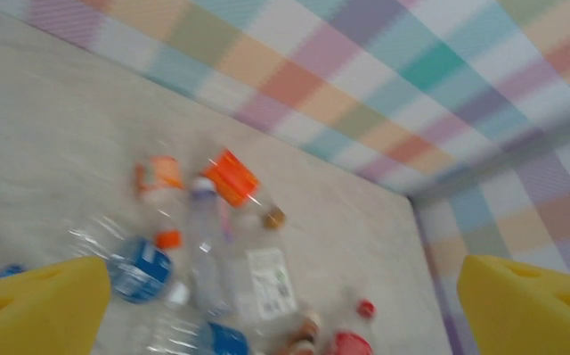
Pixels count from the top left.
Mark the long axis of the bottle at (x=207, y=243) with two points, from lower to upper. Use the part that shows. (x=214, y=315) and (x=202, y=177)
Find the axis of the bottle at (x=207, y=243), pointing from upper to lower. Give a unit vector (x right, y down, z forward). x=0.17, y=0.94, z=-0.31
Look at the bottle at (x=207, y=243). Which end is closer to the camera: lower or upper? lower
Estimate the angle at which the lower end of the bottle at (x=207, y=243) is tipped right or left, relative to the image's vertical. 5° right
